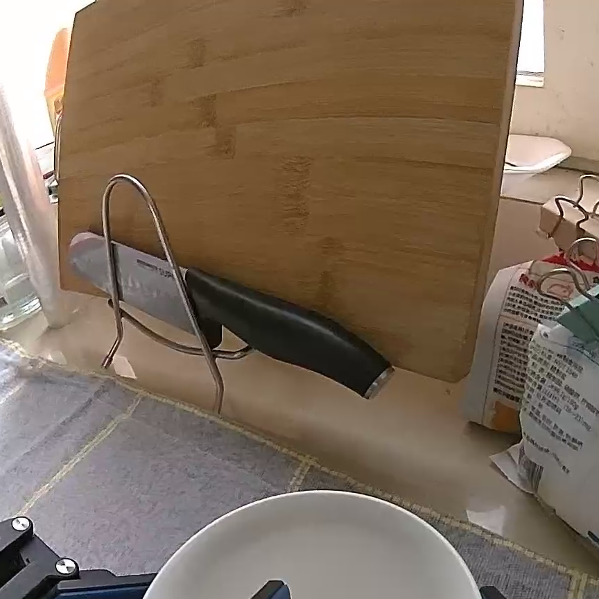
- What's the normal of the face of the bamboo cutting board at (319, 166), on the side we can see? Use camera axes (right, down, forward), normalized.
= [-0.61, 0.13, -0.78]
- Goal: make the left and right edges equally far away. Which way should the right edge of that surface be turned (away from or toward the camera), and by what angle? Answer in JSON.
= {"turn": "away", "degrees": 36}
